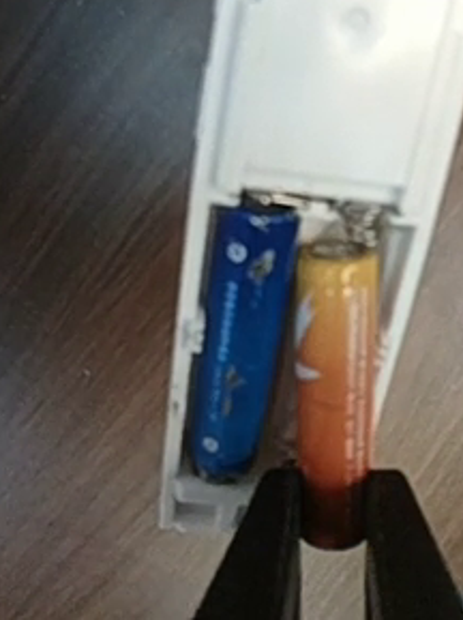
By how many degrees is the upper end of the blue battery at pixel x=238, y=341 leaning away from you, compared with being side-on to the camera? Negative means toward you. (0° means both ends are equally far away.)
-36

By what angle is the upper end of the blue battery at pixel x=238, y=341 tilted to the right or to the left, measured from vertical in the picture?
9° right

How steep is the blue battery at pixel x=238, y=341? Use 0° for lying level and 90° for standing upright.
23°

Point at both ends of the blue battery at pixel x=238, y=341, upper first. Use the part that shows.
x=260, y=198 and x=217, y=484

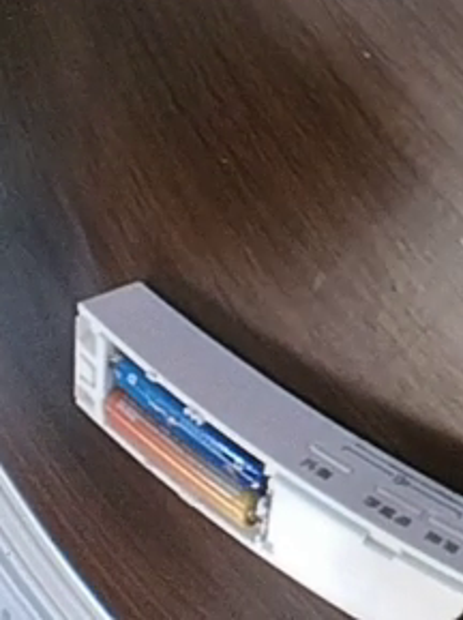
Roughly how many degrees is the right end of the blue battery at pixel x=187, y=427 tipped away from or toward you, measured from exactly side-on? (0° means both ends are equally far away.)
27° toward

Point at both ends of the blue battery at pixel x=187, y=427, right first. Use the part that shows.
x=266, y=484 and x=111, y=366

